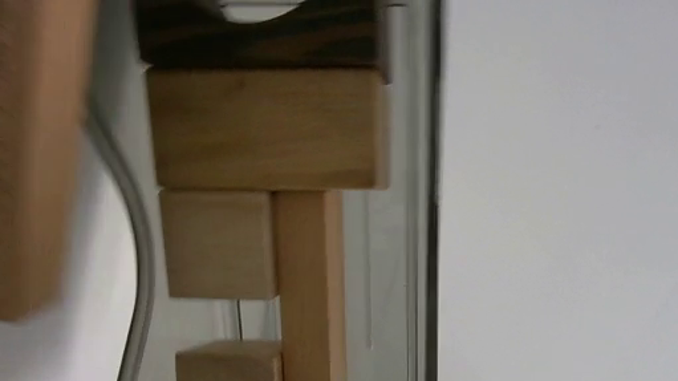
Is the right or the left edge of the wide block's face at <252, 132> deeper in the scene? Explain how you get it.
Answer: Normal (right, down, forward): (-0.13, 0.02, -0.99)
Result: The left edge.
